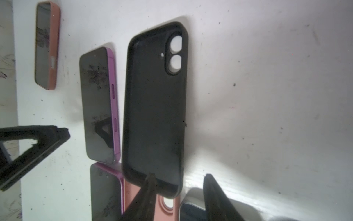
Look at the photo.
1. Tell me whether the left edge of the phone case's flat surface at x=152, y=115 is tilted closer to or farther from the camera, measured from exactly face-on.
Farther from the camera
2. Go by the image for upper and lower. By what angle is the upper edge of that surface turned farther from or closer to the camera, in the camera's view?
Closer to the camera by 5 degrees
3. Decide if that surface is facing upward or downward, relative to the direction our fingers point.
Upward
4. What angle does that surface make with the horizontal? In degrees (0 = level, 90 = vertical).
1 degree
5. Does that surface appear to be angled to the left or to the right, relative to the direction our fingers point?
To the left
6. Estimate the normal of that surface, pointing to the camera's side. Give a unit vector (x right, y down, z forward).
(-0.47, 0.03, -0.88)
